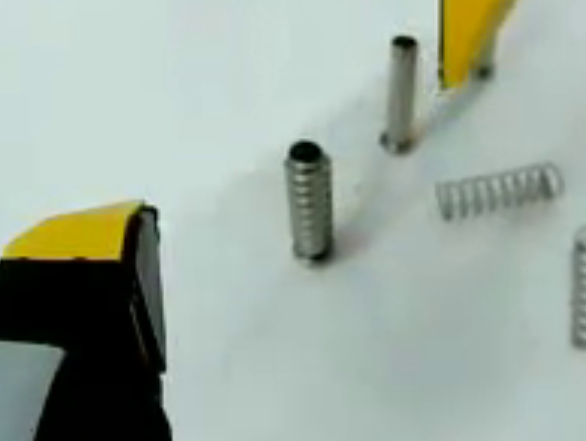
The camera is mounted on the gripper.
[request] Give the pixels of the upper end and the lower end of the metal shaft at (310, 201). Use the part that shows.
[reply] (308, 140) and (314, 261)
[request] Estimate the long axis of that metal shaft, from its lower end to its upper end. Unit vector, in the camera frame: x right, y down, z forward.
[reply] (-0.03, -0.63, -0.78)
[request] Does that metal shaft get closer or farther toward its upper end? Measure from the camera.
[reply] closer
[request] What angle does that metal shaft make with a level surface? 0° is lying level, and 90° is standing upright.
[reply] 87°
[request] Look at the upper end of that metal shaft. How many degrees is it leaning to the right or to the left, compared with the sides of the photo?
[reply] to the left by 3°
